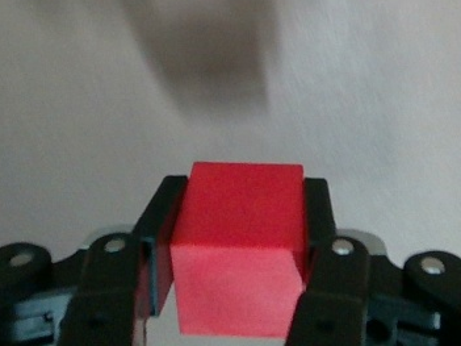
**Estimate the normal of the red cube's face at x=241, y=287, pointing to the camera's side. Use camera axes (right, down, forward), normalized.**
(-0.15, 0.56, -0.81)

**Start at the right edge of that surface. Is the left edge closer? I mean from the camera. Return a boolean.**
False

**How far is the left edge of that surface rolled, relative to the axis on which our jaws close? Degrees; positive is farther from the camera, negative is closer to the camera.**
4

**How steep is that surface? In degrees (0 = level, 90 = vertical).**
6°.

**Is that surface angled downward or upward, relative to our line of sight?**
Downward.

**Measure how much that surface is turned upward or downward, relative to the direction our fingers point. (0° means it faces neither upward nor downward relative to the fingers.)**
Downward by 14°.

